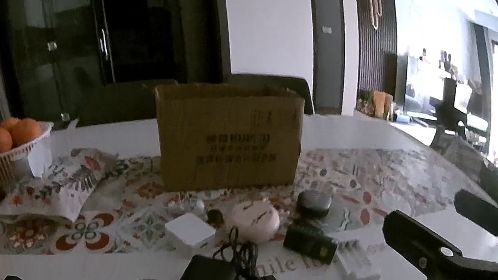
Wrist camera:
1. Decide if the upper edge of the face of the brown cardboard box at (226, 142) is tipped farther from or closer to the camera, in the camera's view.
closer
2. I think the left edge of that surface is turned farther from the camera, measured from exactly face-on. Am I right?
no
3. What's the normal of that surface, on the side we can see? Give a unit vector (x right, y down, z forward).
[0.28, 0.36, -0.89]
